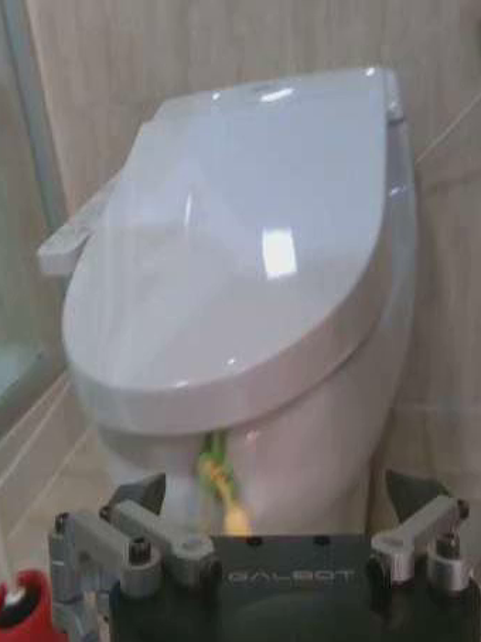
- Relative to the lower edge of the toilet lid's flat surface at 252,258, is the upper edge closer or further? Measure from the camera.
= Further.
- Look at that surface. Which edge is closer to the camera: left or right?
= The right edge.
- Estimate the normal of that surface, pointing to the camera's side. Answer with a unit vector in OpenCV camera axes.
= x=-0.22, y=-0.77, z=-0.60
